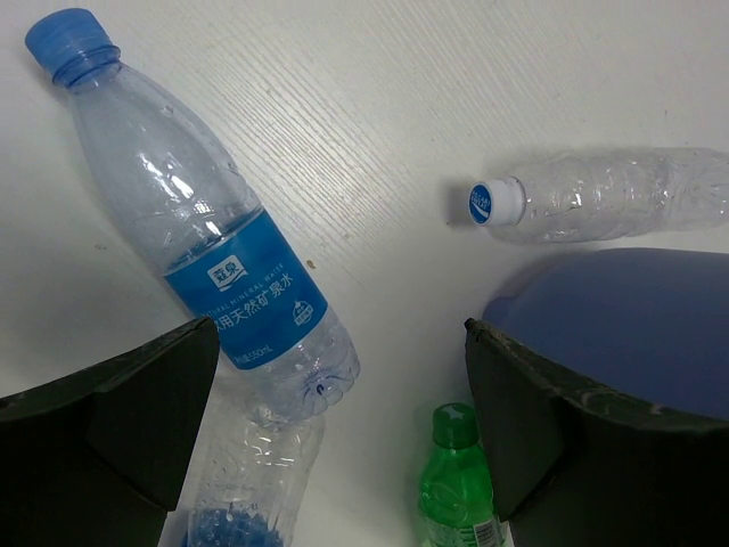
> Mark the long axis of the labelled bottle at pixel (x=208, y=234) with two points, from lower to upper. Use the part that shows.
(x=332, y=405) and (x=49, y=15)
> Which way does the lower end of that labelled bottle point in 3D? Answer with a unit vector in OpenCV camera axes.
(0.54, 0.82, 0.21)
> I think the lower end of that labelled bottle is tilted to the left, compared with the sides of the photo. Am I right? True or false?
false
